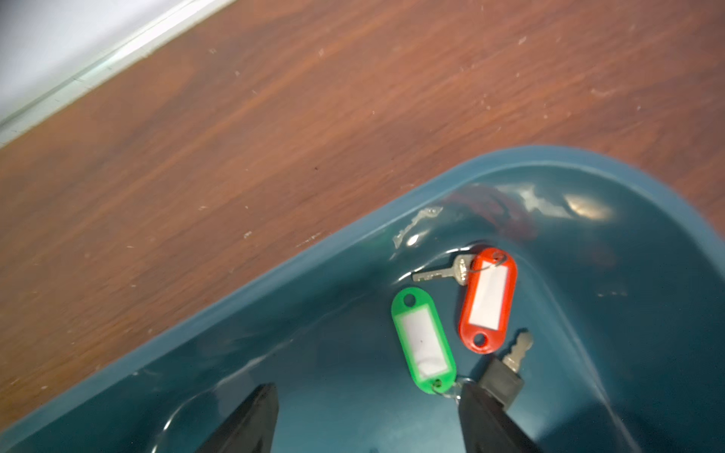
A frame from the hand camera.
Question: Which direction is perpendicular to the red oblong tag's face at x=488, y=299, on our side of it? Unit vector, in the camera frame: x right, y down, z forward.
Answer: (-0.13, -0.19, -0.97)

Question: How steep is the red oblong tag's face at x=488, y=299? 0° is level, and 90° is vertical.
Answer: 3 deg

